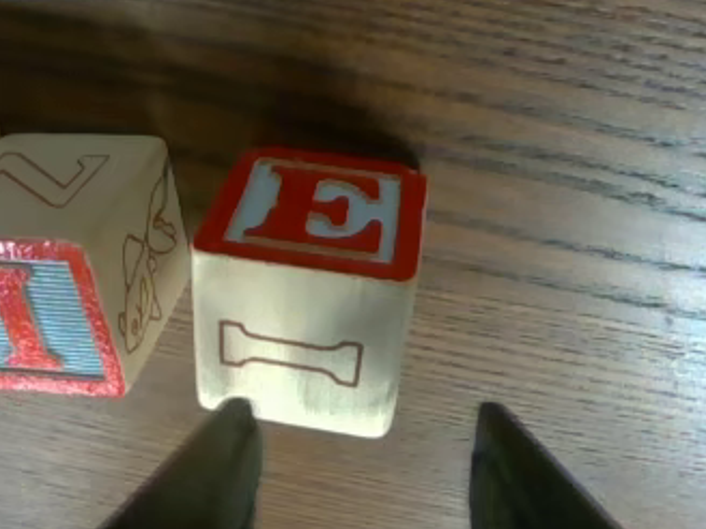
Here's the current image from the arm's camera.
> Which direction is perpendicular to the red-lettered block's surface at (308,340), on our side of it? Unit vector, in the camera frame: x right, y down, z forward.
x=-0.13, y=0.58, z=-0.80
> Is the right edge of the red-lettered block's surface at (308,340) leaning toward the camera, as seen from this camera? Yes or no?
Yes
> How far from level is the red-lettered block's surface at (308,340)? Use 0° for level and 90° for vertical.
2°
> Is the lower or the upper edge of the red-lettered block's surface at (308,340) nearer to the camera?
Upper
